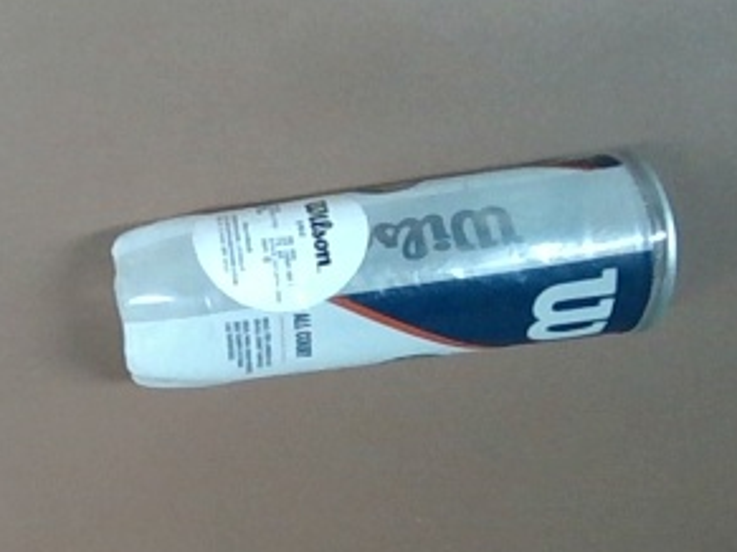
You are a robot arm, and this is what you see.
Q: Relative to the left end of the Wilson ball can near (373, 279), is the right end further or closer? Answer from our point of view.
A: Further
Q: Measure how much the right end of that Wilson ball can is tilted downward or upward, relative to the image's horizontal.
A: 9 degrees up
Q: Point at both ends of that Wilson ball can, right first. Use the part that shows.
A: (676, 229) and (117, 320)
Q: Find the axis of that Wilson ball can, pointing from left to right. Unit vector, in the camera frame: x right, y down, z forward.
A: x=0.97, y=-0.16, z=0.19
